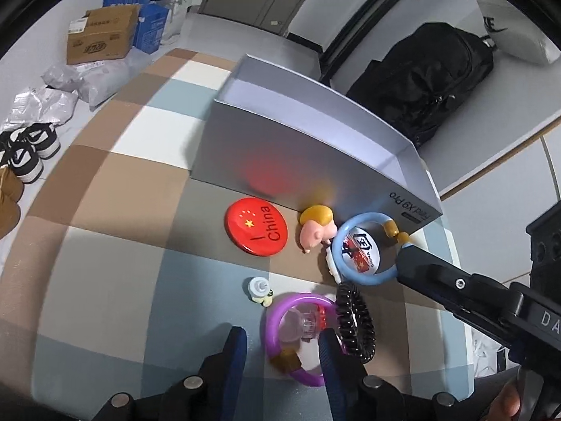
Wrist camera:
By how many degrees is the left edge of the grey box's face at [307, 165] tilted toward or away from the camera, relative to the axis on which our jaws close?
3 deg away
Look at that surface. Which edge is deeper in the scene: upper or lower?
Lower
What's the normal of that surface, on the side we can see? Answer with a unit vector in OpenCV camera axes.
[-0.05, 0.78, -0.63]
